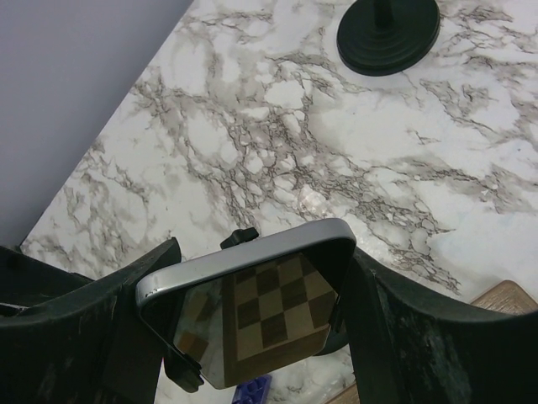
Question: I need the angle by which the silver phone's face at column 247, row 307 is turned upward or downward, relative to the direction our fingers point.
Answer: up by 3 degrees

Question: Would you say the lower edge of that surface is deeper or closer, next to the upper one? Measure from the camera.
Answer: deeper

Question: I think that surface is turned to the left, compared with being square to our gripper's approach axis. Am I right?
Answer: no

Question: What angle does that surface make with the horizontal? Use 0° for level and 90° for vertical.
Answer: 73 degrees

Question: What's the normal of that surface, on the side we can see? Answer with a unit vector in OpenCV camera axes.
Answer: x=0.30, y=0.69, z=-0.66

